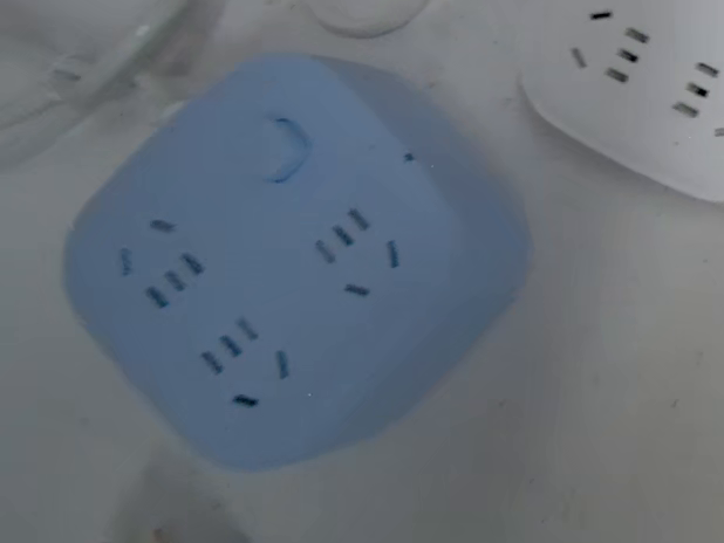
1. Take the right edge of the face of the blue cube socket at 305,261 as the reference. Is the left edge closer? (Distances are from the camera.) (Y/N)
N
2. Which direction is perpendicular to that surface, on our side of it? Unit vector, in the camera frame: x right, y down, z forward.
x=-0.66, y=0.02, z=-0.75
